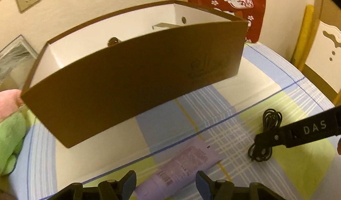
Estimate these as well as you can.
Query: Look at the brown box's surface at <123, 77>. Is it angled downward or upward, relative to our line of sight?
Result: Down
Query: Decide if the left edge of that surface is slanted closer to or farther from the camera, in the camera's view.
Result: Closer
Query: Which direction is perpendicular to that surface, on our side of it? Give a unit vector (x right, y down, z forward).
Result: x=0.48, y=0.61, z=-0.63
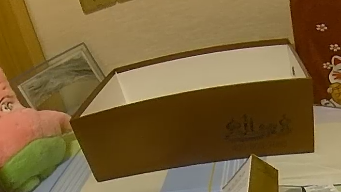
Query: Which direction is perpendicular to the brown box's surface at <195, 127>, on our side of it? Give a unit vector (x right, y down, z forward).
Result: x=-0.13, y=0.40, z=-0.91
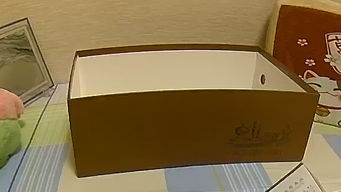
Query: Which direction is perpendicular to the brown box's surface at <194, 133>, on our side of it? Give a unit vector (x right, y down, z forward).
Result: x=0.17, y=0.40, z=-0.90
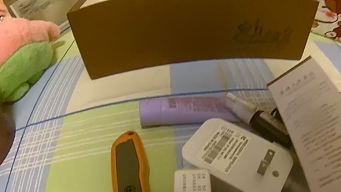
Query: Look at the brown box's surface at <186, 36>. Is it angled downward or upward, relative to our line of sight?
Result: Down
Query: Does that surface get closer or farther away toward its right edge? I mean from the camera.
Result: Farther away
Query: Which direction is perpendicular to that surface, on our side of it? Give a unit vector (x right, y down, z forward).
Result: x=0.11, y=0.66, z=-0.74
